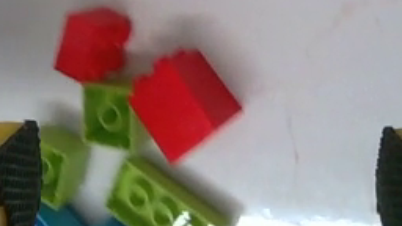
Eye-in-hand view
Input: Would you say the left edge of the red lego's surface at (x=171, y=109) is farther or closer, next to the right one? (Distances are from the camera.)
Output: farther
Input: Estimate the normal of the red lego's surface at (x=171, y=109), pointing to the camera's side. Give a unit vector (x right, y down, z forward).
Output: x=-0.44, y=0.24, z=-0.87
